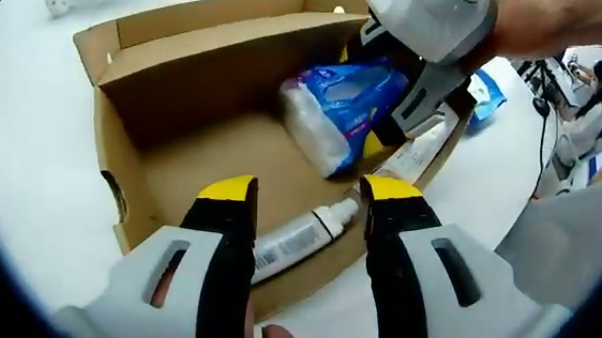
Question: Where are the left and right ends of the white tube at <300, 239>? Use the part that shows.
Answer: <241, 268> and <356, 202>

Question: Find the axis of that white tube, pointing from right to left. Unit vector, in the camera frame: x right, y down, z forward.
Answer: [-0.82, 0.42, -0.40]

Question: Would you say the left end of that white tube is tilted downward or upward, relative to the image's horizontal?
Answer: Down

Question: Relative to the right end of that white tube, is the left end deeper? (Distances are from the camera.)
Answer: No

